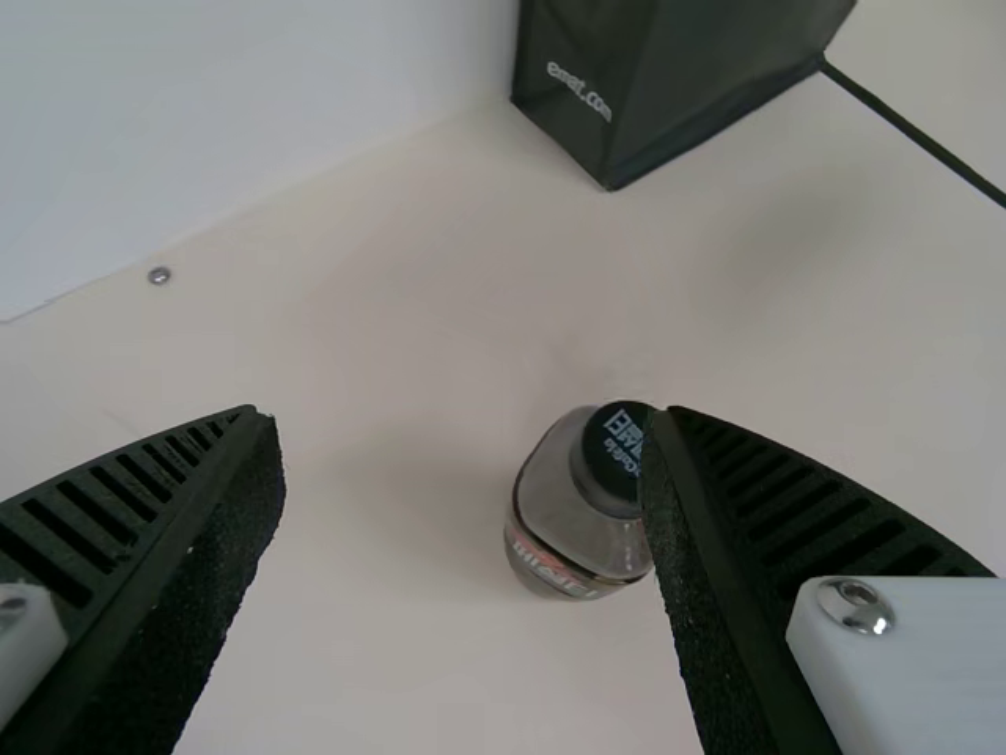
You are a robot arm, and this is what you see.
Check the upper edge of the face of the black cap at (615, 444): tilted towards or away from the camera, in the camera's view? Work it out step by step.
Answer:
Normal (right, down, forward): x=0.10, y=-0.41, z=-0.91
Result: Away from the camera.
